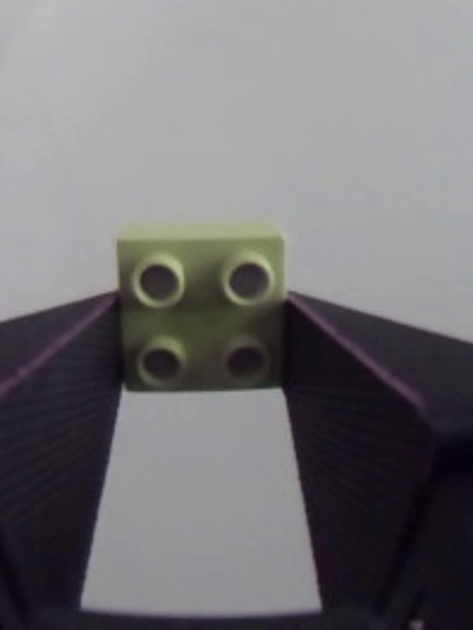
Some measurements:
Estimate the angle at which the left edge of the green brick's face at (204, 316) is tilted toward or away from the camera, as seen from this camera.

toward by 2 degrees

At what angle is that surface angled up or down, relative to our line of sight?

down by 18 degrees

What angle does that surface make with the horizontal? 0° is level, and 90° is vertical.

14 degrees

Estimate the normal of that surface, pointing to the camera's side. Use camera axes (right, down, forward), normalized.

(0.10, 0.31, -0.94)

